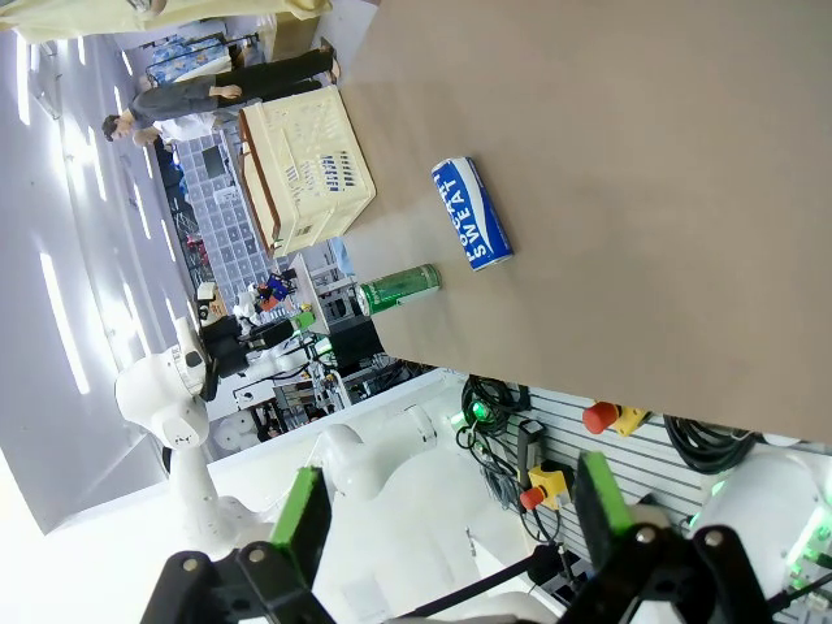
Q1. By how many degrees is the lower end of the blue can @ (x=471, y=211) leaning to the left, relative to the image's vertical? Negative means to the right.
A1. -23

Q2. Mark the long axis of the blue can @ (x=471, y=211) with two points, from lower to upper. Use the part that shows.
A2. (x=492, y=264) and (x=449, y=159)

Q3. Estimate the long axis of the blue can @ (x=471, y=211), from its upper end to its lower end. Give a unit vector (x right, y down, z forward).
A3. (0.36, 0.93, -0.02)

